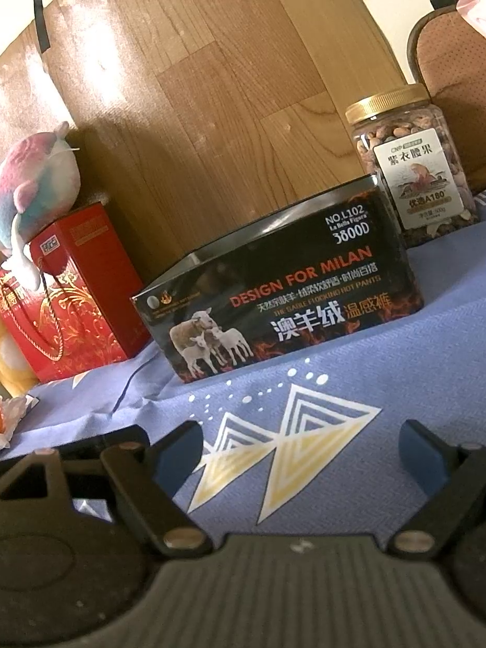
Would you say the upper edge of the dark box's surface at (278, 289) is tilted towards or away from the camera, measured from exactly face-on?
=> Towards
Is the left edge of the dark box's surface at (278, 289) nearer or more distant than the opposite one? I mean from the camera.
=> More distant
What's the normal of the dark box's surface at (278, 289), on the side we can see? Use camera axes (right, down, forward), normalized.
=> (-0.30, 0.45, -0.84)
